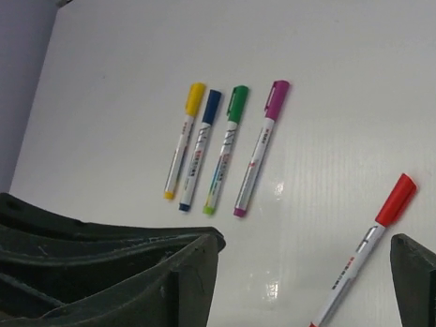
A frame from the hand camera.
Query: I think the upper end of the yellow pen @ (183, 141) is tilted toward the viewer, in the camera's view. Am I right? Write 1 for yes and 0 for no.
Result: 0
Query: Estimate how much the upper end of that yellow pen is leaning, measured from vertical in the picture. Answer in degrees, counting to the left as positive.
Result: -15
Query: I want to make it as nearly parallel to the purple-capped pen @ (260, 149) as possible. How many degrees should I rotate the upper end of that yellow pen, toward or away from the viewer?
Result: turn it 4 degrees toward the viewer
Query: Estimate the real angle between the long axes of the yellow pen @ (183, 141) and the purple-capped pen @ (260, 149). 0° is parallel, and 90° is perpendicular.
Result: 6 degrees
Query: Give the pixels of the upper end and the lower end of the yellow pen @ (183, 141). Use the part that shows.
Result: (199, 82) and (167, 198)
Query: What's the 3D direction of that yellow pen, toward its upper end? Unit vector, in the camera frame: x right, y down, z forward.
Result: (0.25, -0.95, 0.18)
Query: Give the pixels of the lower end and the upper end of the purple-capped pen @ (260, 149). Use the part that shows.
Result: (238, 216) and (283, 80)
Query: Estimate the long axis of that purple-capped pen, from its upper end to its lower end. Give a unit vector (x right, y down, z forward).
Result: (-0.32, 0.94, -0.11)
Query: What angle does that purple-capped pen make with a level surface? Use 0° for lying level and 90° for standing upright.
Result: 1 degree
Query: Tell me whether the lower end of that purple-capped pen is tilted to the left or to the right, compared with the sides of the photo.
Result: to the left
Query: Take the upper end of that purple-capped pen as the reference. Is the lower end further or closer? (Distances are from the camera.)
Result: closer
